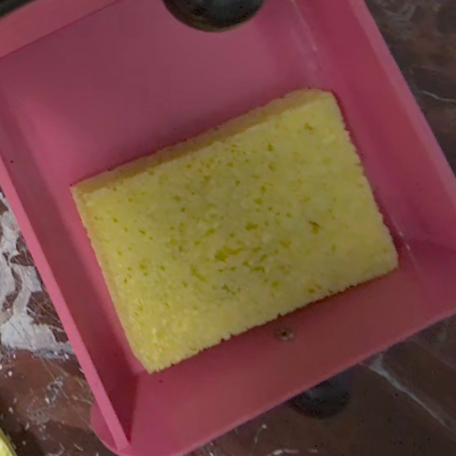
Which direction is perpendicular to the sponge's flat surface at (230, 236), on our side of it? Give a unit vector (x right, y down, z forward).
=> [0.54, 0.25, -0.80]
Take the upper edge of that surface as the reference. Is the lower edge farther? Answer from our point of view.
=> yes
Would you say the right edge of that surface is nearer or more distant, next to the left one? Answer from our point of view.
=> more distant
